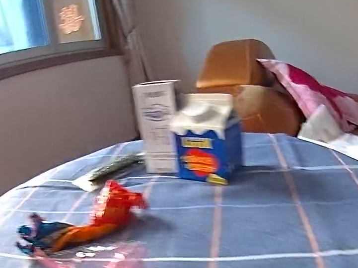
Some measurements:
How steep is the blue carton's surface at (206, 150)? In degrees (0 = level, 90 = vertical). 90°
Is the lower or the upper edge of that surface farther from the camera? the lower edge
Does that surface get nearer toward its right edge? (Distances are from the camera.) yes
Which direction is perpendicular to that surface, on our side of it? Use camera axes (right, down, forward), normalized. (-0.48, 0.24, -0.84)
